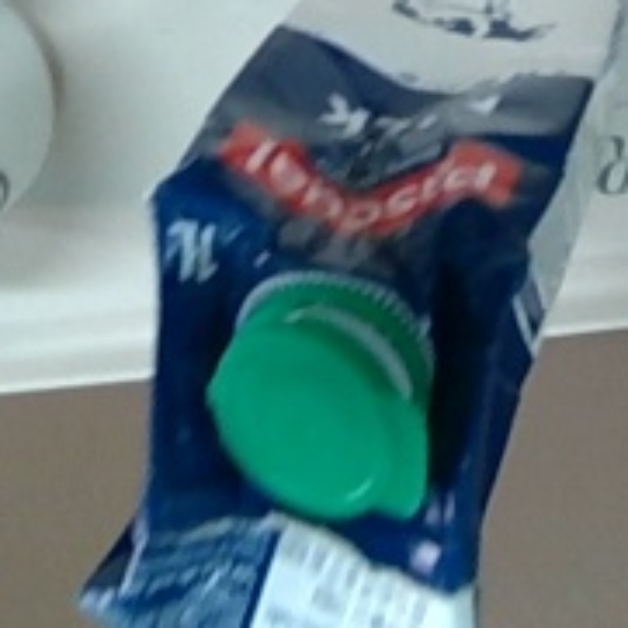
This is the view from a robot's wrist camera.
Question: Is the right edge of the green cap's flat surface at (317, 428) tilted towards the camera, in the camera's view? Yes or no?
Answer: yes

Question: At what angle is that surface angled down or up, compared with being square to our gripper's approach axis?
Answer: down by 2 deg

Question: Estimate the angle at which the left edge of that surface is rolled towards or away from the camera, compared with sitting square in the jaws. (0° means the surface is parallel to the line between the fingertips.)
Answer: away by 18 deg

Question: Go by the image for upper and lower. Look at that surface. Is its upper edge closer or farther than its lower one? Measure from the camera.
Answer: closer

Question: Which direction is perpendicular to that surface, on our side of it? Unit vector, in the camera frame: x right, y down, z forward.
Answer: x=-0.39, y=0.46, z=-0.80

